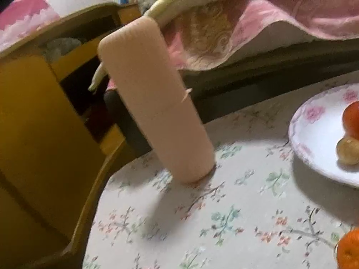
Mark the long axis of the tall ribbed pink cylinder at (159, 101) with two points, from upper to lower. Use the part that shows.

(123, 26) and (201, 178)

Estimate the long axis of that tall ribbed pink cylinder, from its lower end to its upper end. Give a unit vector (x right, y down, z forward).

x=-0.43, y=-0.78, z=-0.45

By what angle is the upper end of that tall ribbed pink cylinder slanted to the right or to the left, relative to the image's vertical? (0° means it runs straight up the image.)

27° left

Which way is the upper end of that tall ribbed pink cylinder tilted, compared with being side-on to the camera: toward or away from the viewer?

Toward

